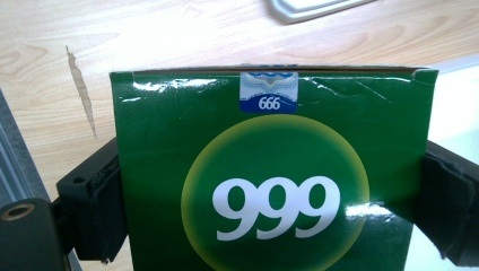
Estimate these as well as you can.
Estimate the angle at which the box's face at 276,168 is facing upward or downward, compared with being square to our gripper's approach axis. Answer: Up by 5°
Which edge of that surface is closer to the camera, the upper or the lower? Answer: Upper
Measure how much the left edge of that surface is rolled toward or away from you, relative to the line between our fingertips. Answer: Toward by 2°
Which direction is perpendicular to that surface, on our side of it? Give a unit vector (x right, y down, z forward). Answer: (0.04, 0.22, -0.98)
